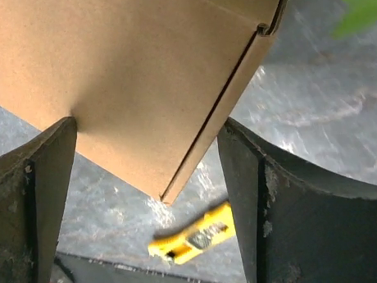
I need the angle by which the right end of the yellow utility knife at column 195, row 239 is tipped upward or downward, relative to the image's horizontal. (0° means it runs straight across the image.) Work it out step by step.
Ends: right column 236, row 216; left column 152, row 261
Result: Upward by 28°
